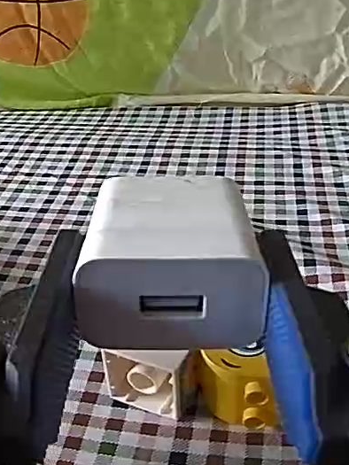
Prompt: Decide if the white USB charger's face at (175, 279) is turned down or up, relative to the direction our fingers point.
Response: up

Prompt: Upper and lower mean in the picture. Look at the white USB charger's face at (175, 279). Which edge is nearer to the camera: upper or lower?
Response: upper

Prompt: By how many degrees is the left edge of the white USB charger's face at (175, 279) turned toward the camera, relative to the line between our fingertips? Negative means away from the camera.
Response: -2

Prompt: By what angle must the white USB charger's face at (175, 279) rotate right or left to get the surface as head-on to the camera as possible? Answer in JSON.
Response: {"turn": "right", "degrees": 1}

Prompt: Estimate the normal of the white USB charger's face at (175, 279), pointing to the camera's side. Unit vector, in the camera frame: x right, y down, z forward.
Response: [-0.02, 0.28, -0.96]

